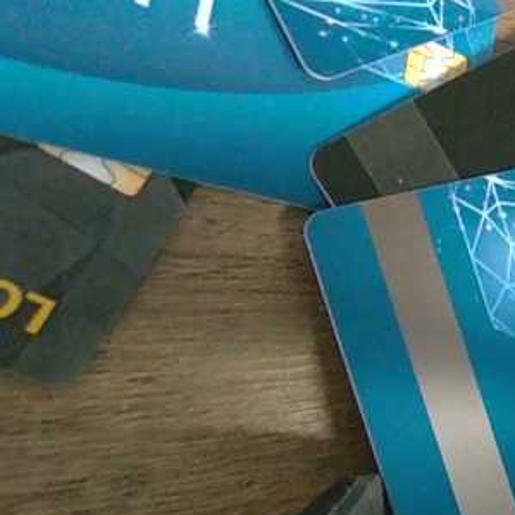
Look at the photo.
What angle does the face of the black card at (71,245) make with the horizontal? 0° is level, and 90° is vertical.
3 degrees
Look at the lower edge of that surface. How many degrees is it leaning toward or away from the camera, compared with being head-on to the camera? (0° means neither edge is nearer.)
toward by 1 degree
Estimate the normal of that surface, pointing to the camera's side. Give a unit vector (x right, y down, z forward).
x=0.32, y=-0.01, z=-0.95
